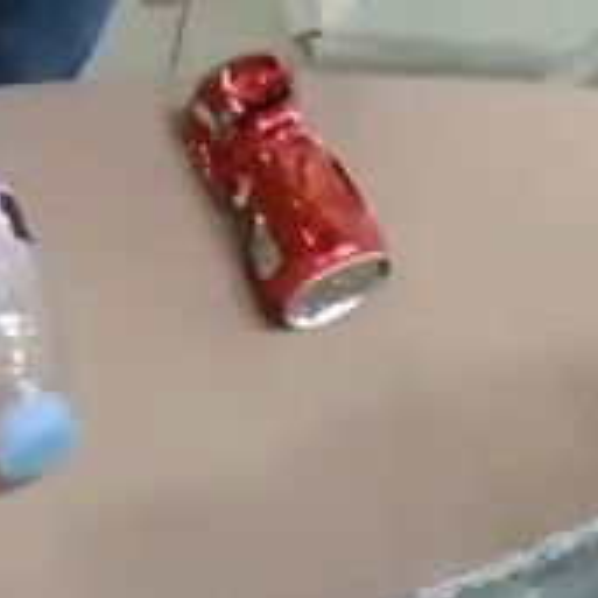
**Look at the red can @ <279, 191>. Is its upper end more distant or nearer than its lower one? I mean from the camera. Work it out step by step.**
Ends: upper <212, 70>; lower <347, 311>
Axis, lower to upper (right, down, forward): [-0.46, -0.80, 0.39]
Result: More distant.

